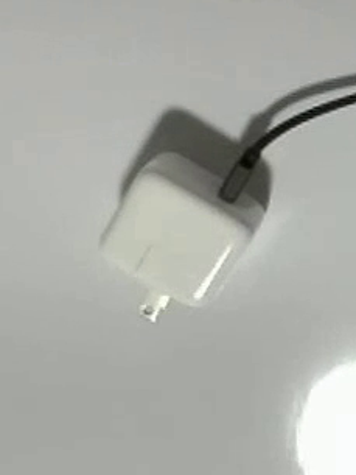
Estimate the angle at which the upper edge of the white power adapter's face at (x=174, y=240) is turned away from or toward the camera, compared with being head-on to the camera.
22° toward
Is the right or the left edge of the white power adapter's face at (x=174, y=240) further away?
left
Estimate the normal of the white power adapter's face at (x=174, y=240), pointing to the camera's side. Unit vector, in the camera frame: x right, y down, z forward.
(-0.34, 0.35, -0.87)
